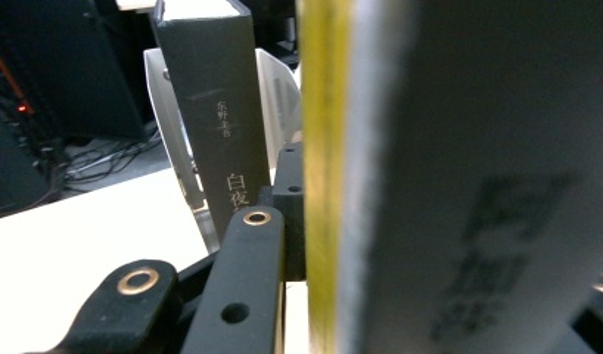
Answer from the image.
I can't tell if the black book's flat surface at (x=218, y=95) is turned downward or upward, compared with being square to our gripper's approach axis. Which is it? down
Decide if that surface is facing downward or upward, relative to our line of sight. down
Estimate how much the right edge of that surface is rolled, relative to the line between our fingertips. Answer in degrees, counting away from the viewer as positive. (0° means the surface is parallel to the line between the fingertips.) 11
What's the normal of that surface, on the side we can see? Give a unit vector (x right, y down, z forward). [0.16, 0.53, -0.83]
